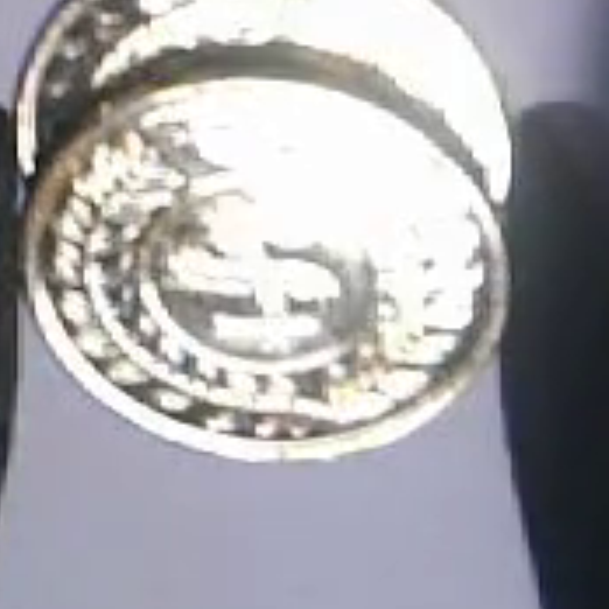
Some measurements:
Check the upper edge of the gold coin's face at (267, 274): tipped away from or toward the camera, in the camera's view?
Toward
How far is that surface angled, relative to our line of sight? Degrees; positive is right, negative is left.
-4
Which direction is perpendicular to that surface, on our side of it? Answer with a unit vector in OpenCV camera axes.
[-0.04, 0.62, -0.78]
